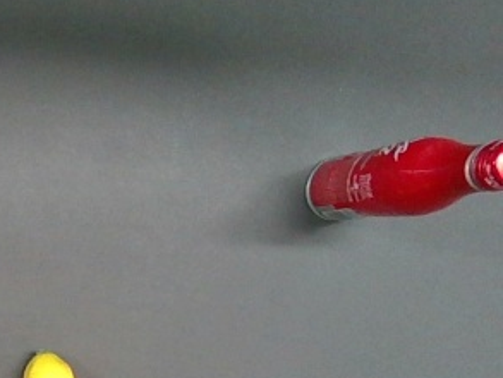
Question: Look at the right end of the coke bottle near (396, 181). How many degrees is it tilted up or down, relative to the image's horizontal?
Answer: up by 10 deg

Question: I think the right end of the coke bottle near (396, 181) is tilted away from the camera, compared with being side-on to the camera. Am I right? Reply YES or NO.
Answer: NO

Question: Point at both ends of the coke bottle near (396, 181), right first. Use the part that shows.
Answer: (502, 161) and (306, 196)

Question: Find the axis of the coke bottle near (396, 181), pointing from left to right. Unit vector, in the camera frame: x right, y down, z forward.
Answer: [0.50, -0.09, -0.86]

